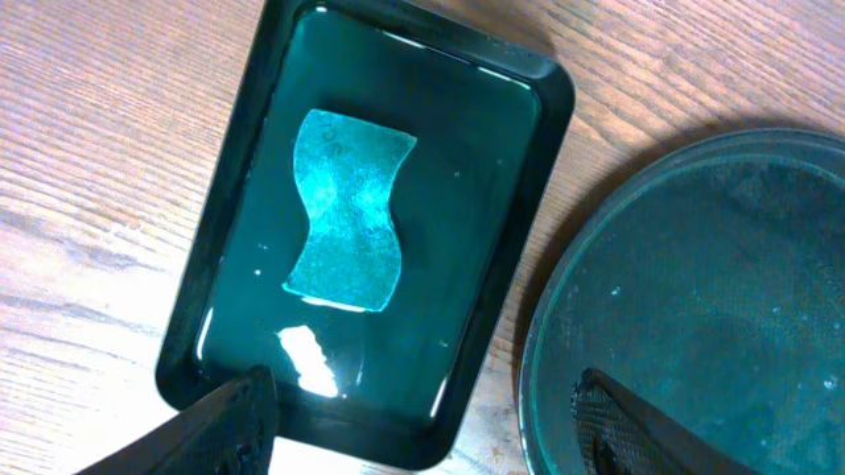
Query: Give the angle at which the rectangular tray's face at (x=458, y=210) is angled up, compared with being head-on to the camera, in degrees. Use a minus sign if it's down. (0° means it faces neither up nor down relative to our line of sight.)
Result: -2
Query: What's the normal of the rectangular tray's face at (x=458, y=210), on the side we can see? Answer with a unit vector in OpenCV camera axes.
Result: (0.11, 0.10, -0.99)
